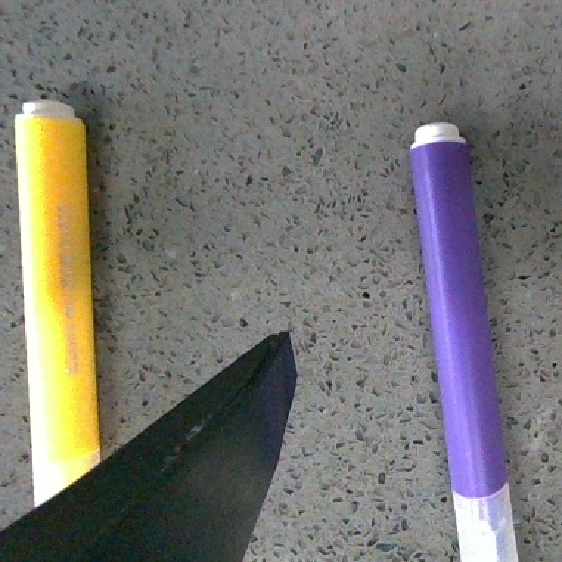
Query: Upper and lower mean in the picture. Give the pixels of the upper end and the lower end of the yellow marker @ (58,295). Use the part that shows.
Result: (49,100) and (67,497)
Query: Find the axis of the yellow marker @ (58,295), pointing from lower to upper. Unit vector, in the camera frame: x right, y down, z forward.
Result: [-0.06, -1.00, -0.03]
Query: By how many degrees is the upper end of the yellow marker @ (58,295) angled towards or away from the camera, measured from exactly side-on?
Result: 2 degrees towards
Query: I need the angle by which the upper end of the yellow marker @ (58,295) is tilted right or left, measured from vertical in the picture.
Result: 3 degrees left
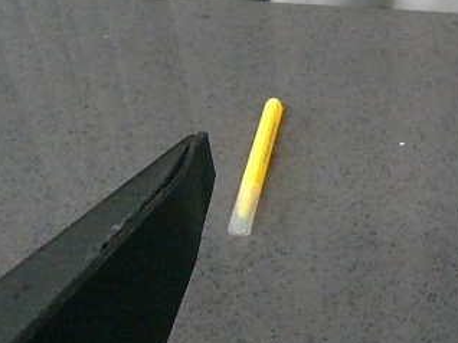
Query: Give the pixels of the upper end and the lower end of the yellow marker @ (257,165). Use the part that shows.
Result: (276,98) and (237,235)
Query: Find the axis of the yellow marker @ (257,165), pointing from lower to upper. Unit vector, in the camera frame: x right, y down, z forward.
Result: [0.22, -0.73, 0.65]
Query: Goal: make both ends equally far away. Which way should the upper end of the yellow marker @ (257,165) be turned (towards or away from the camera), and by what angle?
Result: turn it 42 degrees towards the camera
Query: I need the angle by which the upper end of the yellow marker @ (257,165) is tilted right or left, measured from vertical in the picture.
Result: 16 degrees right
